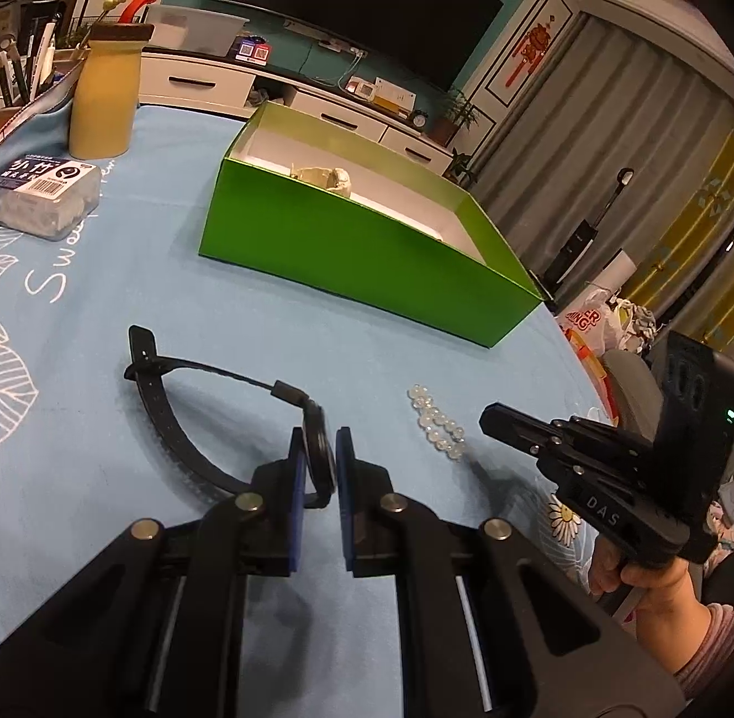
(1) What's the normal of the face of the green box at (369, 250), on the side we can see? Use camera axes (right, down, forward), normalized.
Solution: x=0.10, y=0.81, z=-0.58
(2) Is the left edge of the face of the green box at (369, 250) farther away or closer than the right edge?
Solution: closer
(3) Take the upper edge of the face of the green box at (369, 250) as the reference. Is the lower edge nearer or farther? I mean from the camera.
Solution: farther
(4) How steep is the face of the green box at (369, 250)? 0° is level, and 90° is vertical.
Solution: 89 degrees
